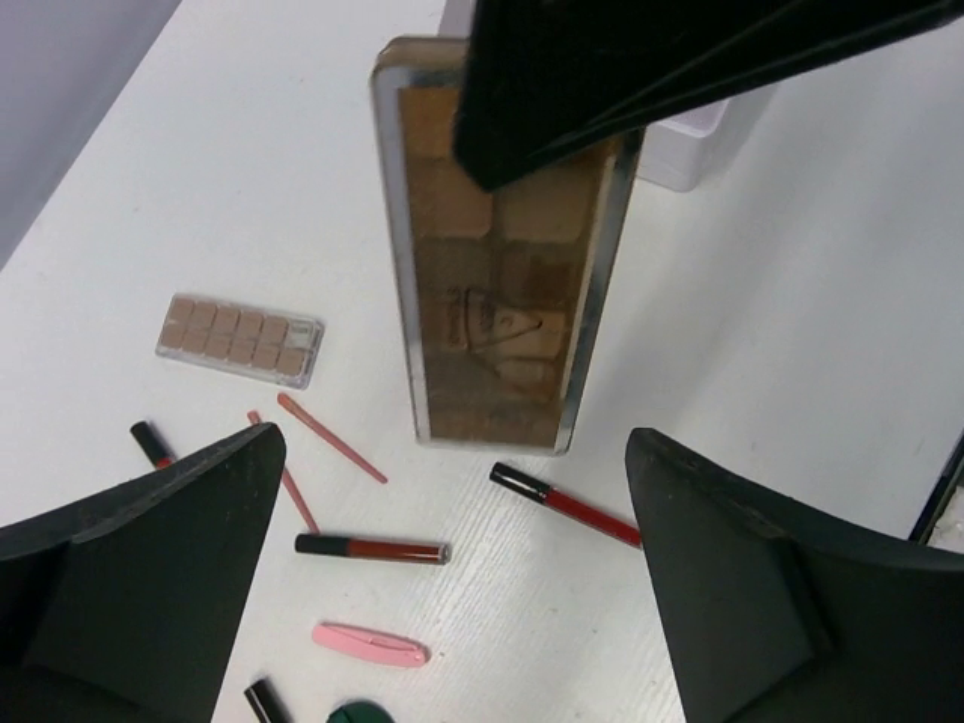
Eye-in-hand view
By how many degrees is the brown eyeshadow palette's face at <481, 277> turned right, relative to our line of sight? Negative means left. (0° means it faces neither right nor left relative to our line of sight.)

-10

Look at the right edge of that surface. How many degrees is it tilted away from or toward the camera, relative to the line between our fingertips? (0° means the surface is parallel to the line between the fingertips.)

8 degrees toward

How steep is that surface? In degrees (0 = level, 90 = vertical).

60 degrees

